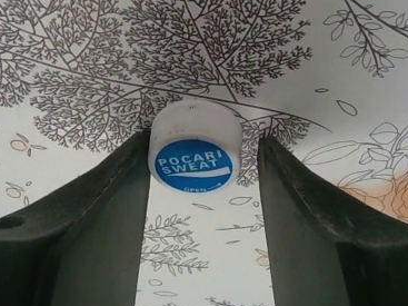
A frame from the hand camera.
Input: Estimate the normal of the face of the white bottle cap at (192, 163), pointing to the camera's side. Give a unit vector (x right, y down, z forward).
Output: (-0.04, 0.68, -0.73)
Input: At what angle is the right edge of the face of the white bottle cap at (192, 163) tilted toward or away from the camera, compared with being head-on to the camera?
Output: Toward by 5°
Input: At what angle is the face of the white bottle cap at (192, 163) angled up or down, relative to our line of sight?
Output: Down by 44°
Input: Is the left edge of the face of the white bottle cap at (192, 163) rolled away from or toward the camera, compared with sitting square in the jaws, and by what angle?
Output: Away by 1°
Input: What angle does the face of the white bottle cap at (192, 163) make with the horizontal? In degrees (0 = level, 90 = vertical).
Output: 4°
